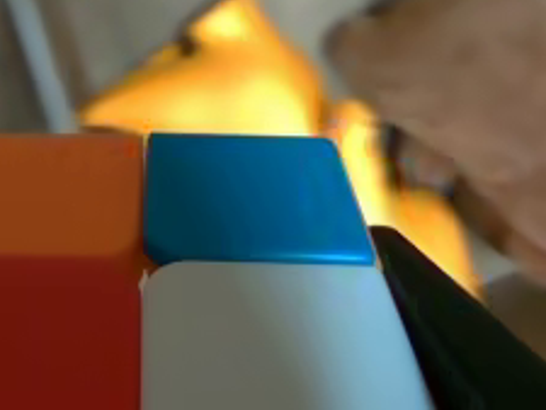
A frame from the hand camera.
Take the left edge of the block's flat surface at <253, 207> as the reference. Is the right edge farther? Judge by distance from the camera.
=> yep
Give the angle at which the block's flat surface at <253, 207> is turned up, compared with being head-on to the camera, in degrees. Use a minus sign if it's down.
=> 50
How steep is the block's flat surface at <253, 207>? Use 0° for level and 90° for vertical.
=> 65°
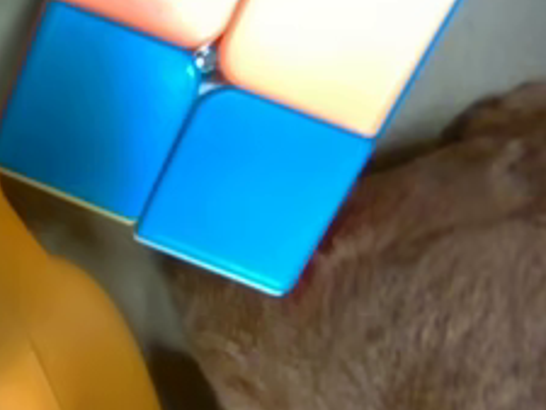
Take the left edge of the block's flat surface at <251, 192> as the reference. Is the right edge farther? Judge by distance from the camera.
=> yep
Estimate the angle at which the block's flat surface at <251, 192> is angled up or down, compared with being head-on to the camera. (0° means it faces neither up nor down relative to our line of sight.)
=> 5° down
